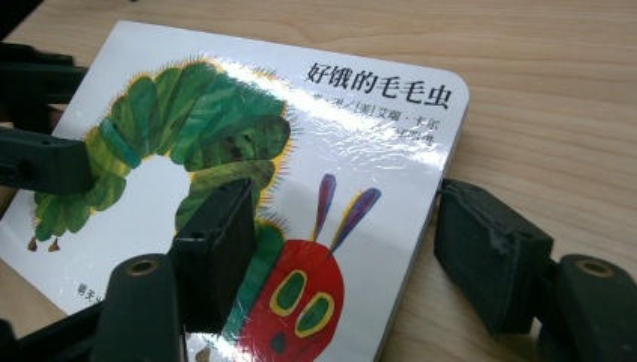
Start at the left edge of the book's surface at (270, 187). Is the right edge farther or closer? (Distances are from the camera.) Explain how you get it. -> Normal (right, down, forward): x=-0.35, y=-0.28, z=-0.90
Result: Closer.
